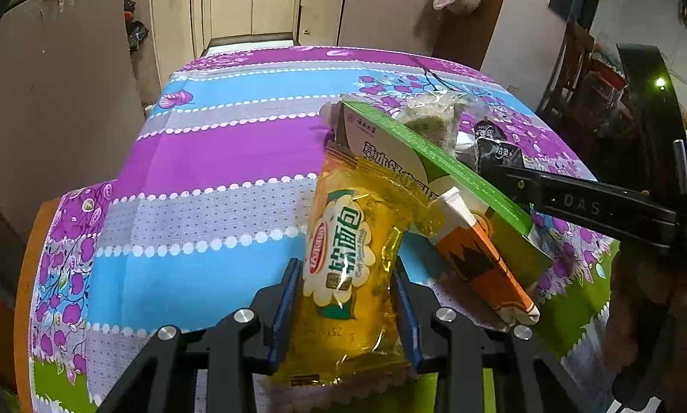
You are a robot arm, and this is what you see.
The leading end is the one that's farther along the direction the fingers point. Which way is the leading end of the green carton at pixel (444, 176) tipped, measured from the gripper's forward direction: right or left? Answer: Left
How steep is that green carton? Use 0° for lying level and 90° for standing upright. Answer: 4 deg
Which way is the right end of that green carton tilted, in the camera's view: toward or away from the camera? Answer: Toward the camera
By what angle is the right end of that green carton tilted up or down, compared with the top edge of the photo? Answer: 34 deg down
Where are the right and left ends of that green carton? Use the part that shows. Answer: (553, 260) and (324, 104)
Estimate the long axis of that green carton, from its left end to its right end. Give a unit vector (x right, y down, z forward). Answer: x=0.68, y=0.57, z=-0.45
